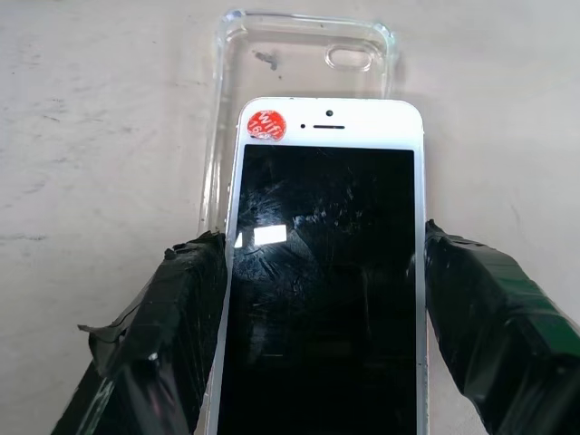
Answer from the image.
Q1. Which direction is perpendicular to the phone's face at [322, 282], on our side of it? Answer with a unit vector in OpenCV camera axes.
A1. (-0.02, -0.21, -0.98)

